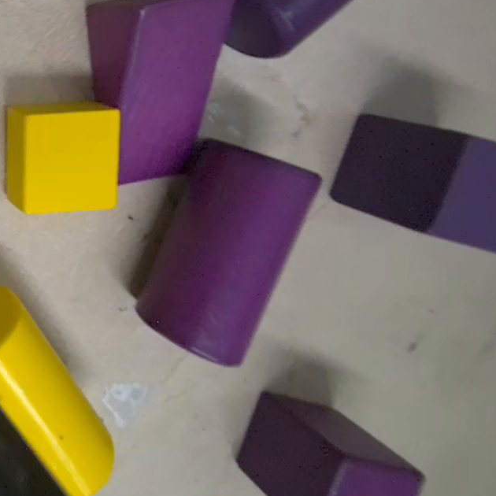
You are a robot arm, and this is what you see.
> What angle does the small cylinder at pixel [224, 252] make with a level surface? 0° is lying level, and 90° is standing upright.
1 deg
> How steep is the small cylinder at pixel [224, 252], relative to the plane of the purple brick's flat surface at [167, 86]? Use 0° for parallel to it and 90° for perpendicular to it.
19 deg
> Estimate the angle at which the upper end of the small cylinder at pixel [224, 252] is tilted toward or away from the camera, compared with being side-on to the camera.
toward the camera by 5 deg
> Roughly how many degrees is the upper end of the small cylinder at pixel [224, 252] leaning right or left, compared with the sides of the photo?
right by 25 deg
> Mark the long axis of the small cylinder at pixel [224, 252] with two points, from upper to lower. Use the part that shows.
[269, 156] and [181, 346]
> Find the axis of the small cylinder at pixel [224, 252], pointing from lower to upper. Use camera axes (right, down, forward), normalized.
[0.42, -0.91, -0.06]
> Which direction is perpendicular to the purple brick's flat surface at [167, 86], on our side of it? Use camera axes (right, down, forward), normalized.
[0.59, 0.66, -0.46]
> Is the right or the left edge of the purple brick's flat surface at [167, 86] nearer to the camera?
the left edge
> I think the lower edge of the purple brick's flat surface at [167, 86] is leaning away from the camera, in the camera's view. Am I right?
yep
